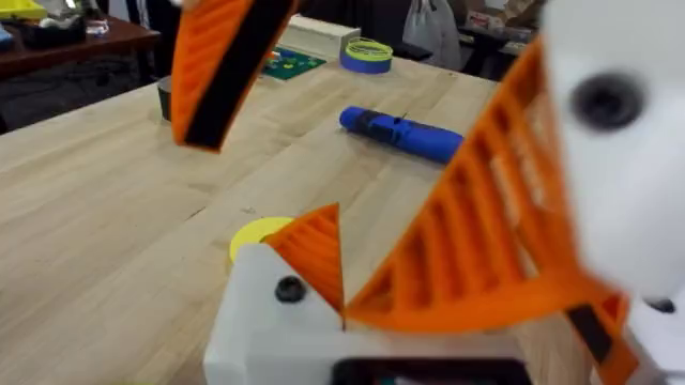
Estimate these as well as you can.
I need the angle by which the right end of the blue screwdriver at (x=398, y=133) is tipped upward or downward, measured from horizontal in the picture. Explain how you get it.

Ends: right (x=458, y=152); left (x=340, y=115)
Result: 17° down

